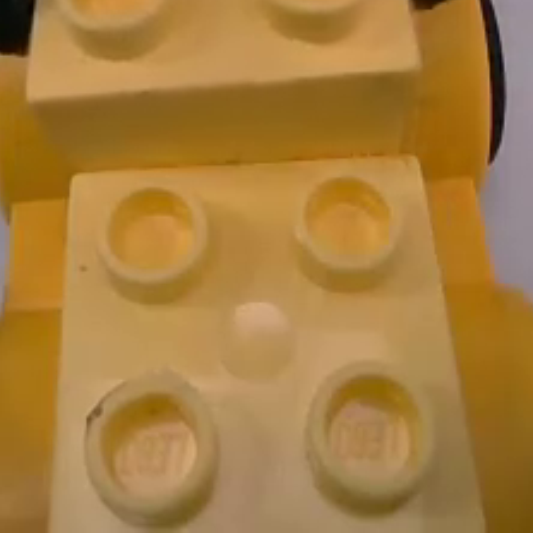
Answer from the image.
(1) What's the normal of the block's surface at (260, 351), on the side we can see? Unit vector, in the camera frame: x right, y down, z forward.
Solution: [-0.07, -0.40, -0.92]
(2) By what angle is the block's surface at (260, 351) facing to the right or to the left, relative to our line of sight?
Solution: left by 5 degrees
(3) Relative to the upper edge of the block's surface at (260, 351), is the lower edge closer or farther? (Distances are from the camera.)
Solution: closer
